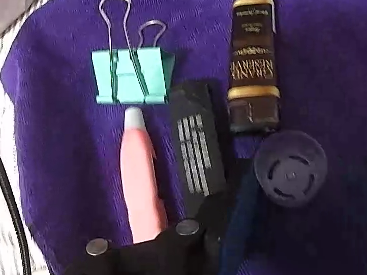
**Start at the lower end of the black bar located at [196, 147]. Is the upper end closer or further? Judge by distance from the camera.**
further

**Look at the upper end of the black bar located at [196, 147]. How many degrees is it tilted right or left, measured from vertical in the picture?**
left by 8°

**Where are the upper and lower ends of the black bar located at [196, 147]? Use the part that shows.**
[189, 80] and [207, 214]

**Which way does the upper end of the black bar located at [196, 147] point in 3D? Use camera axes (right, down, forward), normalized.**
(-0.09, -0.92, 0.39)

